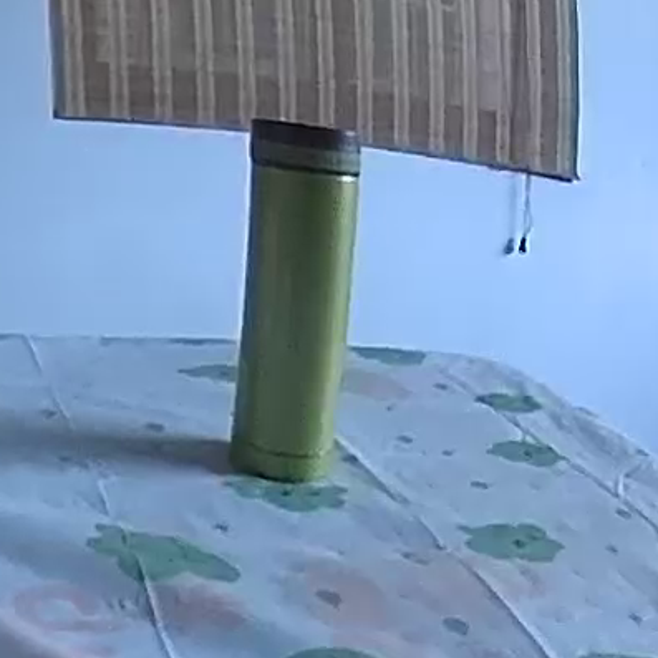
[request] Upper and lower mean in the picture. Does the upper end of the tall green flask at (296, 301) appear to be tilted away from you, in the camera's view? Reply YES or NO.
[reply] NO
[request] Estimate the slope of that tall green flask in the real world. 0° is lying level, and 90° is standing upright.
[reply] 89 degrees
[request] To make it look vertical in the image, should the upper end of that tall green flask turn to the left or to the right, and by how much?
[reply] Turn it left by 5 degrees
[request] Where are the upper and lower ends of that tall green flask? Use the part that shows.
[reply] (307, 124) and (274, 478)
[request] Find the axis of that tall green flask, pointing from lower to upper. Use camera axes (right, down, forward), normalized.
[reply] x=0.14, y=-0.97, z=-0.19
